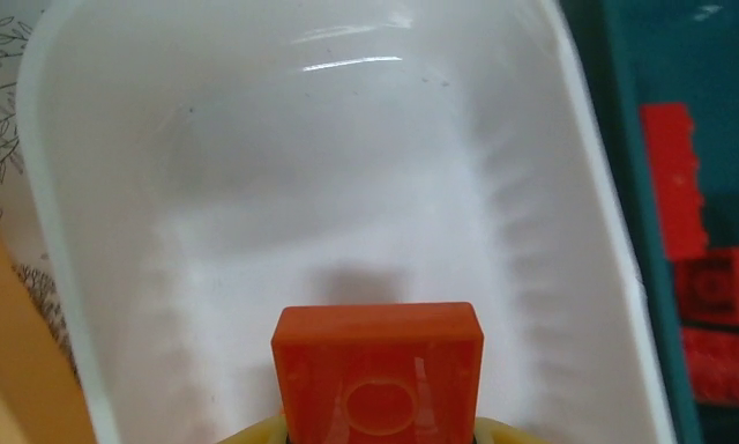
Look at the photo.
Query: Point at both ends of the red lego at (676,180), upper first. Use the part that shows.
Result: (666,98) and (685,259)
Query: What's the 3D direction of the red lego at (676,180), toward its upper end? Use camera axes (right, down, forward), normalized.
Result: [-0.10, -0.98, 0.14]
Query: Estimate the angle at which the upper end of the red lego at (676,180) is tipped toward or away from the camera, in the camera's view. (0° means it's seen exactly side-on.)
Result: 8° away from the camera
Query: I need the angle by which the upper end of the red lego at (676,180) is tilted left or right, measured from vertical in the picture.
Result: 7° left
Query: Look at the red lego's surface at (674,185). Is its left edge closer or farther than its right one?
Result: closer
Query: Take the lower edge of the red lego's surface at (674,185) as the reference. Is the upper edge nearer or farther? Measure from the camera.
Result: farther
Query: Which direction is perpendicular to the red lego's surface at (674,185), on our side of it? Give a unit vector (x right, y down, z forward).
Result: [0.17, -0.16, -0.97]
